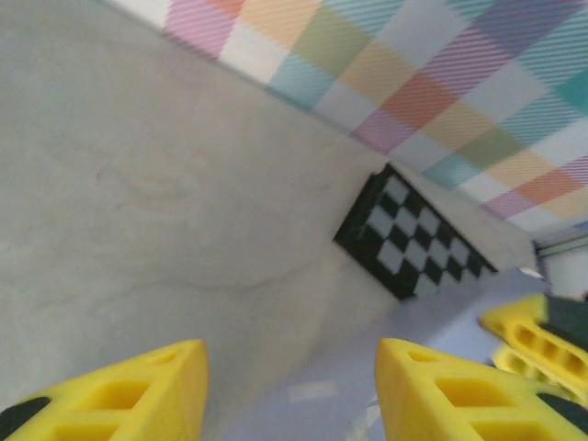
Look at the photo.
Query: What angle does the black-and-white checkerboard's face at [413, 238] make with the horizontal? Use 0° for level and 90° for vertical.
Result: 0 degrees
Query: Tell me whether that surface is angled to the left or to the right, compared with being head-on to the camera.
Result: Right
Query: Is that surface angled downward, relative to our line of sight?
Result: Nope
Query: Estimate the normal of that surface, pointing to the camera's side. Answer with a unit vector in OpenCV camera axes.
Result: (0.49, -0.36, -0.79)
